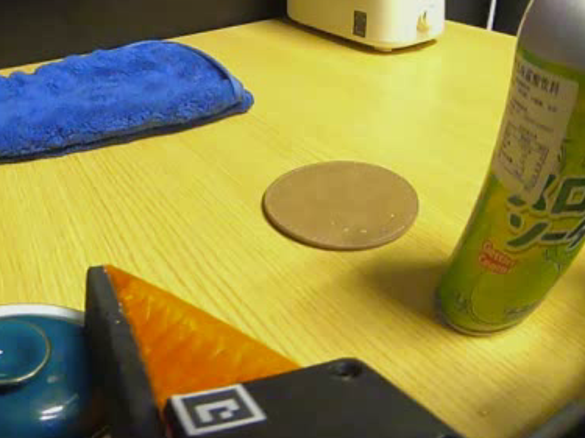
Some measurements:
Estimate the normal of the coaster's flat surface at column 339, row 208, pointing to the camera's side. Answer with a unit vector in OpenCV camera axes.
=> (0.09, -0.78, -0.61)
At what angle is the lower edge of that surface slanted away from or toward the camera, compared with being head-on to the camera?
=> 54 degrees toward the camera
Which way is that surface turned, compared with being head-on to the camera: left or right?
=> right
